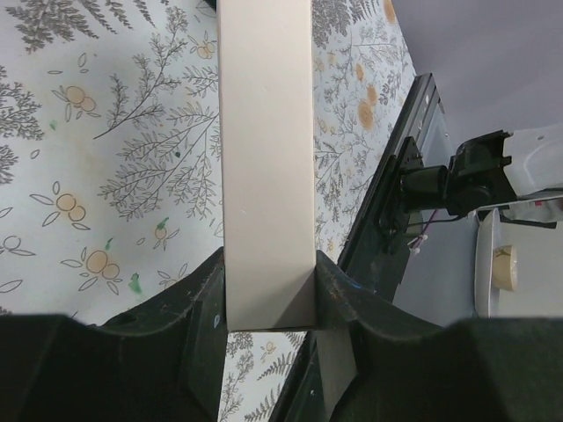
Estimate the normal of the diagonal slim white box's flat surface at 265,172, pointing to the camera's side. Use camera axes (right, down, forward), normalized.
[0.10, 0.03, -0.99]
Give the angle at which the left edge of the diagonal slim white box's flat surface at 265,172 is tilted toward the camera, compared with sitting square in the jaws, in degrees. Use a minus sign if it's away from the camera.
5
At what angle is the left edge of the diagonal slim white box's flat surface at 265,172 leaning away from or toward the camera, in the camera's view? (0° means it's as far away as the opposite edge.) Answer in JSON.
{"direction": "toward", "degrees": 3}
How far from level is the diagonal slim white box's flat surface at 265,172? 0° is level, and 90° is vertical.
43°
